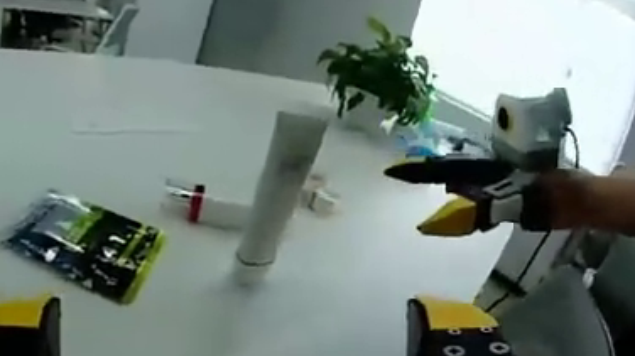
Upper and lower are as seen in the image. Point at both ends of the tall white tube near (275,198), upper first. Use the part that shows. (304,112) and (244,282)
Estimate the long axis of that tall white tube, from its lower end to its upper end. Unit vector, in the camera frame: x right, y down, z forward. (0.33, -0.87, -0.36)
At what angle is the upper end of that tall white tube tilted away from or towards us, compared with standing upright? 1 degree away from us
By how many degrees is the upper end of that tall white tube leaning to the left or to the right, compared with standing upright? 1 degree to the left
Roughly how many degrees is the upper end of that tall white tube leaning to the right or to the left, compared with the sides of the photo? 20 degrees to the right
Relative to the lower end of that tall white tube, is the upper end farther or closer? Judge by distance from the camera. closer
